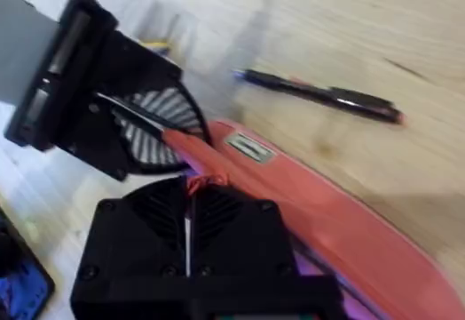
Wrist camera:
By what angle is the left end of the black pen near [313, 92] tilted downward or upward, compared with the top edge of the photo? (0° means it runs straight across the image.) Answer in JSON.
{"direction": "up", "degrees": 15}
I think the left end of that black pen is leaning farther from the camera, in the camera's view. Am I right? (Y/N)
Y
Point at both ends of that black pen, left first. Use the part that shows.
[233, 71] and [405, 116]
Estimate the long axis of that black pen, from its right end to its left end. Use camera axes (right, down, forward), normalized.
(-0.88, -0.35, 0.33)
